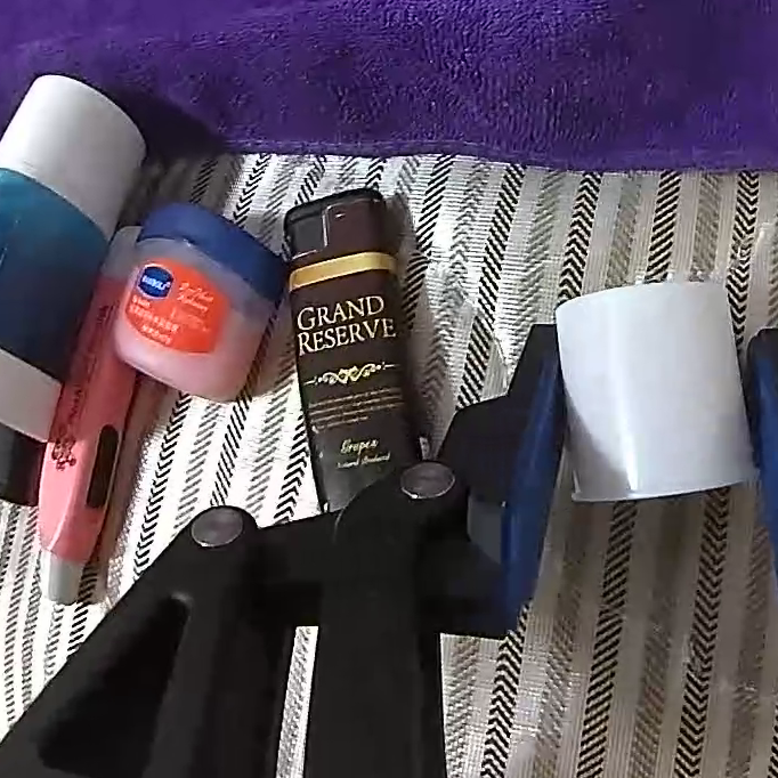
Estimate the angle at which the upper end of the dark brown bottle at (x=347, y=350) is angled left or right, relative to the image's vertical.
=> Left by 6°
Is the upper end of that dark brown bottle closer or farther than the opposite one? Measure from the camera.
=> Farther
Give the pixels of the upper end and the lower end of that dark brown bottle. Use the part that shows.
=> (x=337, y=188) and (x=368, y=509)
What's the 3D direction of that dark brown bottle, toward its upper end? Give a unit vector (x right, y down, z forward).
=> x=-0.11, y=-0.96, z=0.27
